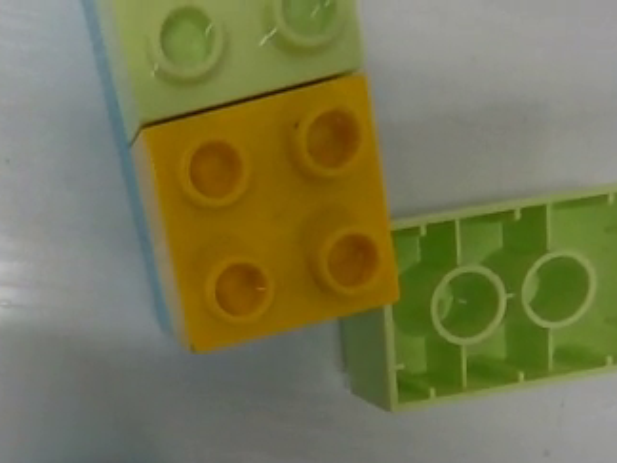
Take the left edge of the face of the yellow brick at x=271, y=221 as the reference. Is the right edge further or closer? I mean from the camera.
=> Further
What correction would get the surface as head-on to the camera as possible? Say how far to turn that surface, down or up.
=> Turn it down by 1°
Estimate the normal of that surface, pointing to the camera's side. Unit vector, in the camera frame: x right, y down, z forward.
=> (0.32, 0.00, -0.95)
